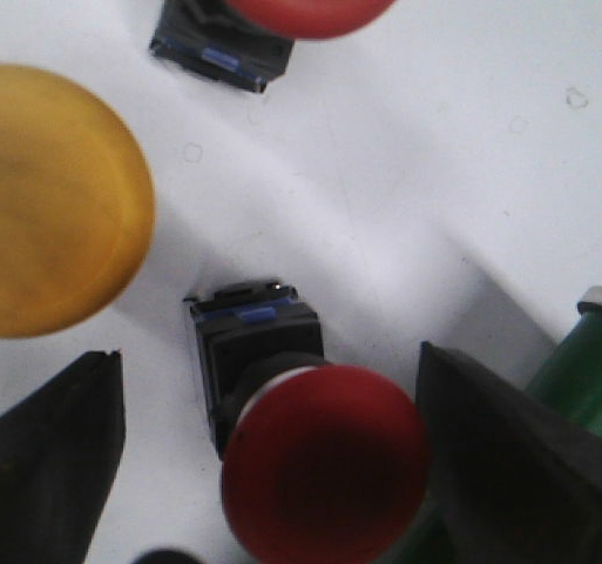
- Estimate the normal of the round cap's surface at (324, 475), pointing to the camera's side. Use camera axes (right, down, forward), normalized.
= (0.28, 0.17, -0.94)
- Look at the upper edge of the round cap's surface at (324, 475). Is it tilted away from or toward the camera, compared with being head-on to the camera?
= Toward the camera.
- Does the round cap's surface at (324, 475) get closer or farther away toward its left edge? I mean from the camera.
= Closer.
